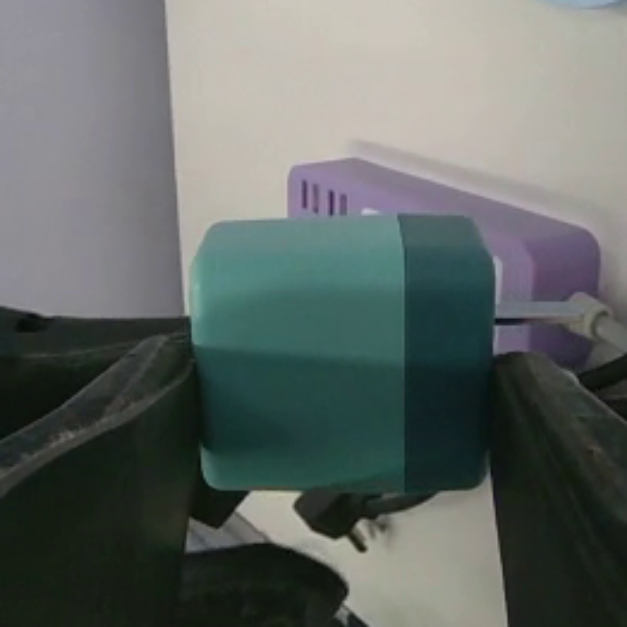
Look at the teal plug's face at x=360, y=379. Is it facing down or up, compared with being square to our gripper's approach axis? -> up
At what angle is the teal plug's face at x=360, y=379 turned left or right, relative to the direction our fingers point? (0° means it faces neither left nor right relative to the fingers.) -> 3 degrees left
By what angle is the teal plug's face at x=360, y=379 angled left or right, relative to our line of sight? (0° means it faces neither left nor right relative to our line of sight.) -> 3 degrees left
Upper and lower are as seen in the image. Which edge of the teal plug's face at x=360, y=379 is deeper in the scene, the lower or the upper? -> the lower edge
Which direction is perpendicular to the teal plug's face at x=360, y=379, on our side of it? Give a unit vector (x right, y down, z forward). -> x=-0.09, y=0.25, z=-0.96
